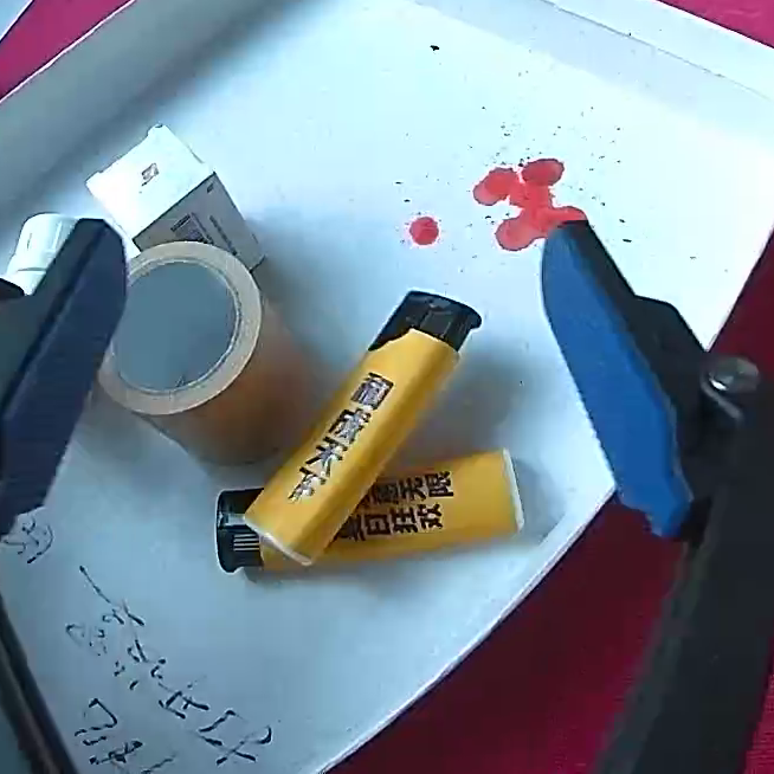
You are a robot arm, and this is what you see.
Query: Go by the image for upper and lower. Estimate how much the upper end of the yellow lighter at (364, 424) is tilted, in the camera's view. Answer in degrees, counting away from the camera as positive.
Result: 7
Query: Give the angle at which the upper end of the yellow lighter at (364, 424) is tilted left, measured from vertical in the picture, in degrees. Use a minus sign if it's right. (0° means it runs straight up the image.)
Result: -35
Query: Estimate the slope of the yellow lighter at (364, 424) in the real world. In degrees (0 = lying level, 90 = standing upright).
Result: 2 degrees.
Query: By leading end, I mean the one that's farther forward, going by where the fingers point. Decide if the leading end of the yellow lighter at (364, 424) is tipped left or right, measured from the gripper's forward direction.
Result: Right.
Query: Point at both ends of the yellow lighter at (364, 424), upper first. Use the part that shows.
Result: (448, 295) and (273, 548)
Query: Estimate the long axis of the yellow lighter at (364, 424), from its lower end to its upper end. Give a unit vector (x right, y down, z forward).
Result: [0.53, -0.83, 0.18]
